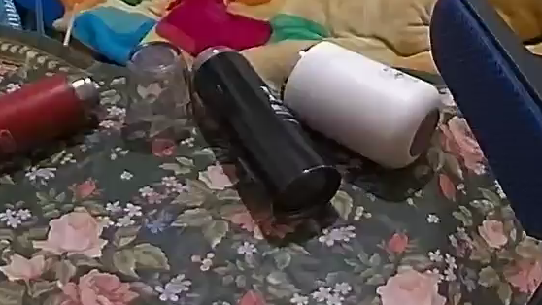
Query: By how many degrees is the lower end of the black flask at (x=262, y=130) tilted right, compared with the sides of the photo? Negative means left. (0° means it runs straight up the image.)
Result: 35
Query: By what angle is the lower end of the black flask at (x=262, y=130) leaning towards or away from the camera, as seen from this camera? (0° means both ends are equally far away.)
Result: 42° towards
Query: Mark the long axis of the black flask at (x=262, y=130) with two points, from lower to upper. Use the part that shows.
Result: (x=319, y=209) and (x=206, y=50)
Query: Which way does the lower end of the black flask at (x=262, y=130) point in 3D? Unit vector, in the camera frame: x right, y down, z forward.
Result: (0.44, 0.65, -0.62)
